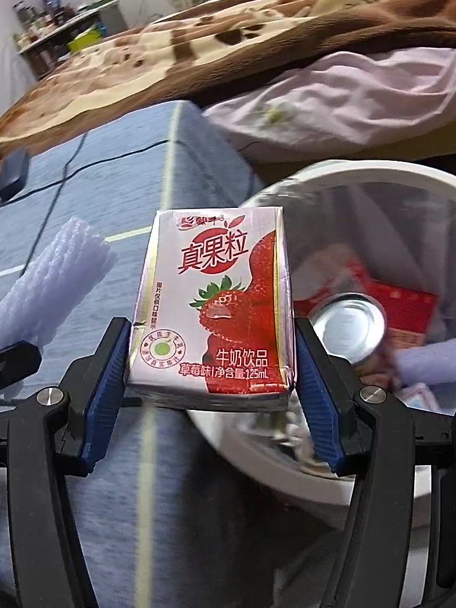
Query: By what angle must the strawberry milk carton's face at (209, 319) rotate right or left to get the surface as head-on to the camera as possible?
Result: Turn it 7° right.
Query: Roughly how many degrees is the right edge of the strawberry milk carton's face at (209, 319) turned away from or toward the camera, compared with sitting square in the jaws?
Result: 7° toward the camera.
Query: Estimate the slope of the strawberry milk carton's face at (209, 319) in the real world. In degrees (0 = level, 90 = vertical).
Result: 14°.
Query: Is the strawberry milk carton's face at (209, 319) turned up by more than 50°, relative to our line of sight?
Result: No.
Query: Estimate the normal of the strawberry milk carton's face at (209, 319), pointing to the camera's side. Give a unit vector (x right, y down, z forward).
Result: x=-0.07, y=-0.48, z=-0.87
